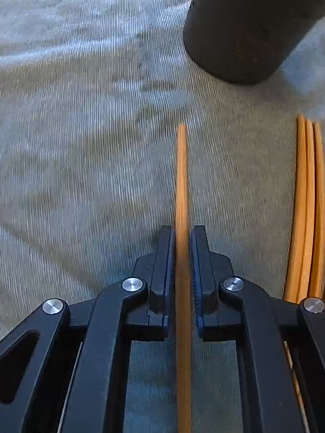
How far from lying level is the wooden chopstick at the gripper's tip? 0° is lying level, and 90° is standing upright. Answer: 1 deg
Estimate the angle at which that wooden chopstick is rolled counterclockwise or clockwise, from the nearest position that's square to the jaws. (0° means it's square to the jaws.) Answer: counterclockwise by 1 deg
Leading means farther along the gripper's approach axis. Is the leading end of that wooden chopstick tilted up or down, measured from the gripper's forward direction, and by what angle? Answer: up by 56 deg
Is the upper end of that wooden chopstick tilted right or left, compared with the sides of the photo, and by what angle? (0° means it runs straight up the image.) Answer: left by 1 deg
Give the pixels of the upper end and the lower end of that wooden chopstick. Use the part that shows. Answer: x=181, y=124 and x=184, y=432
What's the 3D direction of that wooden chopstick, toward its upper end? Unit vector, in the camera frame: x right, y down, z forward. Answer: [0.01, -0.99, 0.14]
